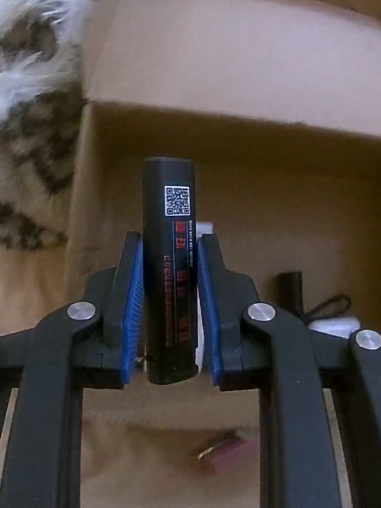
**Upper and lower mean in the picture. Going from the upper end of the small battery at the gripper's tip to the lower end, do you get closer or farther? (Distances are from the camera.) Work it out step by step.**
Ends: lower (x=174, y=383); upper (x=167, y=157)
Axis, upper to lower (right, down, forward): (0.03, 0.99, 0.10)
Result: farther

